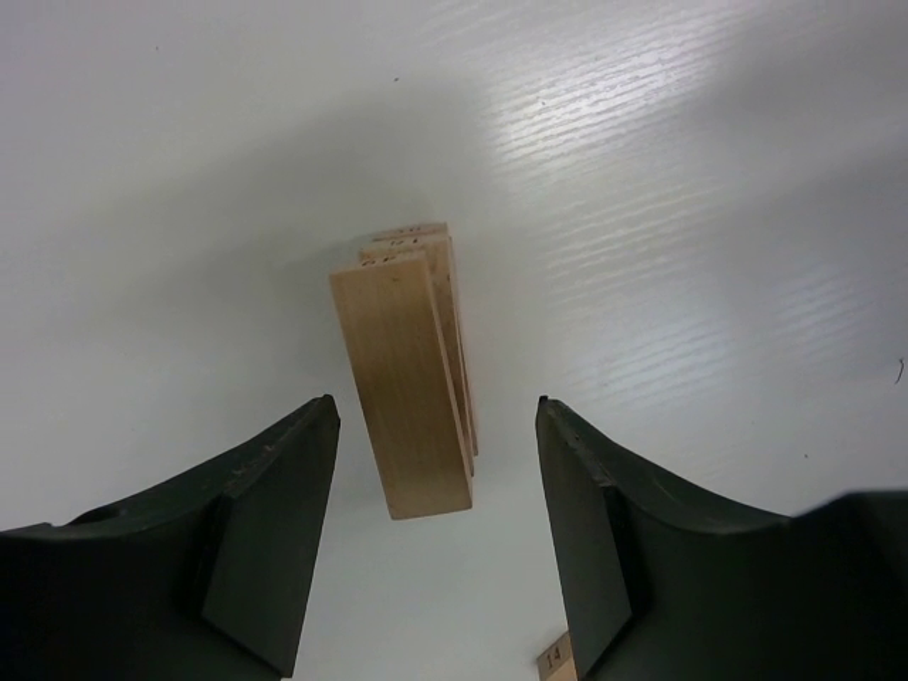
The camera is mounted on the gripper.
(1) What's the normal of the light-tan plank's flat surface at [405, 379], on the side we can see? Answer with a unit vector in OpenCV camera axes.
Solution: x=-0.02, y=0.33, z=-0.94
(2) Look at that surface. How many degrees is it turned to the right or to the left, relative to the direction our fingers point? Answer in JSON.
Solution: {"direction": "left", "degrees": 1}
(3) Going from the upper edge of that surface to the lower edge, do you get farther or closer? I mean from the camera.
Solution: Farther
